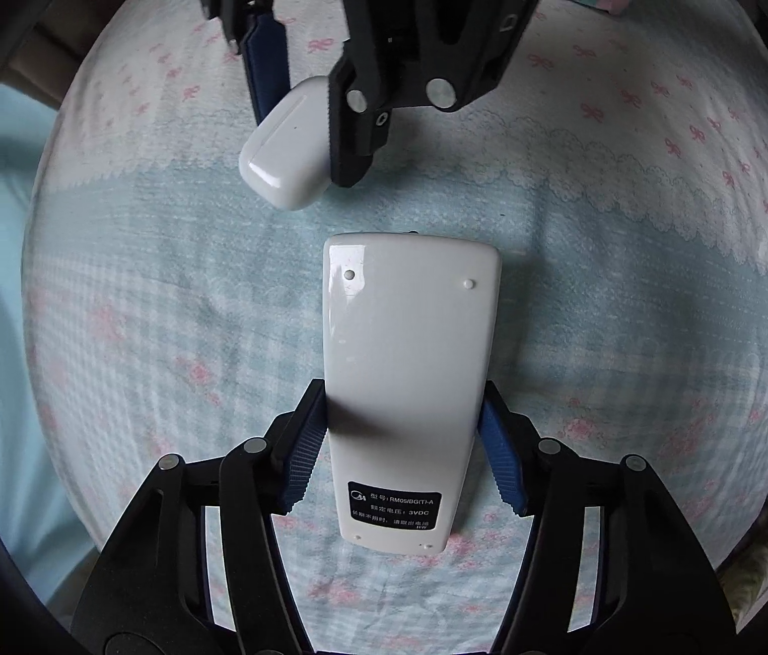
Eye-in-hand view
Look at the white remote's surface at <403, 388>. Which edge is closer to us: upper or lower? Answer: Upper.
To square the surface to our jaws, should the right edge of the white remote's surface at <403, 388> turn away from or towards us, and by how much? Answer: Turn it away from us by 9°.
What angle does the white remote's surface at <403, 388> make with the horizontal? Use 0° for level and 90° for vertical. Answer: 6°.
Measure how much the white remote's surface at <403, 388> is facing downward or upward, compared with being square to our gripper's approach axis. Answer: Up by 5°.
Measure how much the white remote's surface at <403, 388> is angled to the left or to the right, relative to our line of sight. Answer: Left by 9°.
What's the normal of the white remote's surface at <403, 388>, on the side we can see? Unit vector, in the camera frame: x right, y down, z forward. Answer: (-0.20, 0.22, -0.95)
